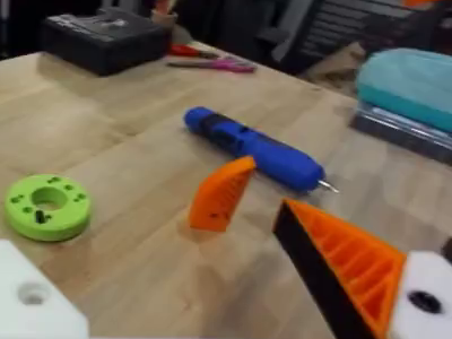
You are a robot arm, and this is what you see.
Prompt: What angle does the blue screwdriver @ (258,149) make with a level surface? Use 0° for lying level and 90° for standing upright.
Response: 1°

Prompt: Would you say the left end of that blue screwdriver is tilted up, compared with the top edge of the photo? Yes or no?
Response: yes

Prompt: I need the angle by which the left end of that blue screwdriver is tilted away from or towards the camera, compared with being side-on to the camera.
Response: 20° away

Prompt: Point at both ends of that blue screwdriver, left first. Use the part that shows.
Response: (187,111) and (338,191)

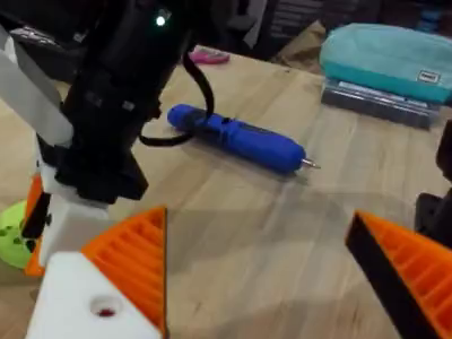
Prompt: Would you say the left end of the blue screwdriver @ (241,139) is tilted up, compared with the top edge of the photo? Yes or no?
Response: yes

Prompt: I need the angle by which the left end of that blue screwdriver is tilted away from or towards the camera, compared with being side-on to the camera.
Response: 21° away

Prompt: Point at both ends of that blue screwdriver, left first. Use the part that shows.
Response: (169,110) and (317,170)

